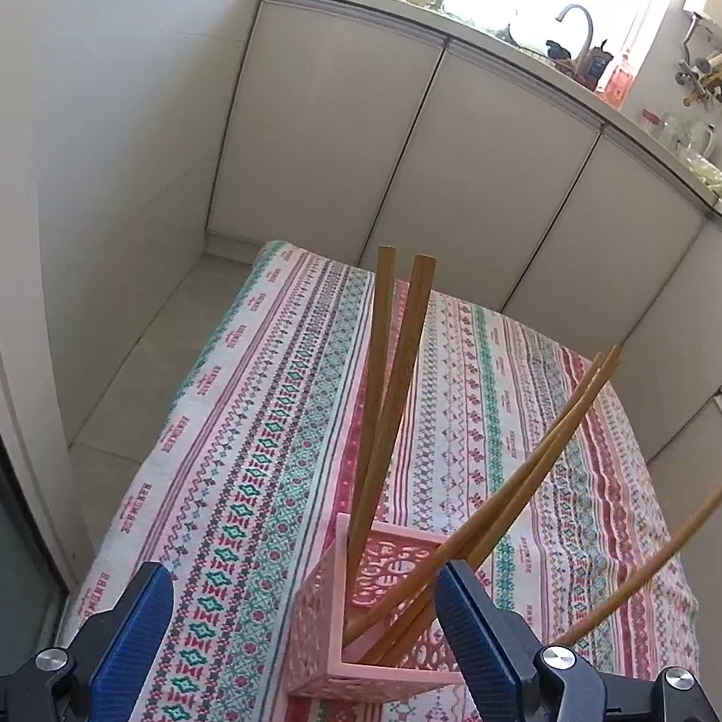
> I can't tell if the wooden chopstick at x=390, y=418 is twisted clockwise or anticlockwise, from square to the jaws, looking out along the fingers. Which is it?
Clockwise
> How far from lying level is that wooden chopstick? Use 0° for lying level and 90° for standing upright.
64°
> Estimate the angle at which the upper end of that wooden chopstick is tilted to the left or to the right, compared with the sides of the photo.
Right by 15°
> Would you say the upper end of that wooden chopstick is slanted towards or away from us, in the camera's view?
Towards
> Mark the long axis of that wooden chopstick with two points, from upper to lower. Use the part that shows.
x=428, y=256 and x=345, y=579
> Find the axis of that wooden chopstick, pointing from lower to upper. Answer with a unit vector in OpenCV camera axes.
x=0.21, y=-0.96, z=-0.20
